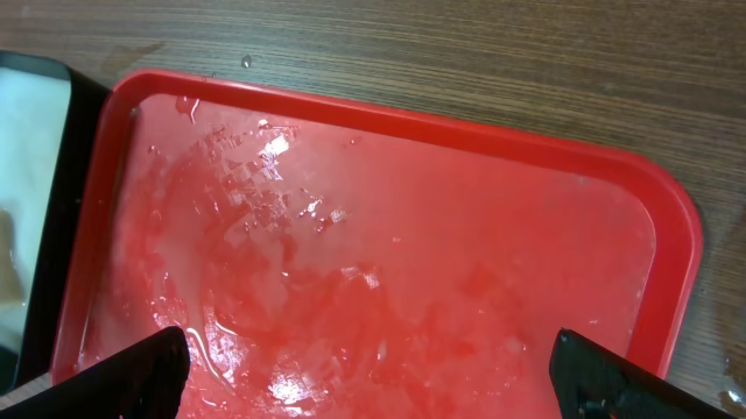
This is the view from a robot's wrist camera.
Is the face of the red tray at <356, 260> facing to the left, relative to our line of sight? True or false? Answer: true
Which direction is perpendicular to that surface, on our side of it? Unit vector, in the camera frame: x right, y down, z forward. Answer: x=-0.28, y=-0.02, z=-0.96
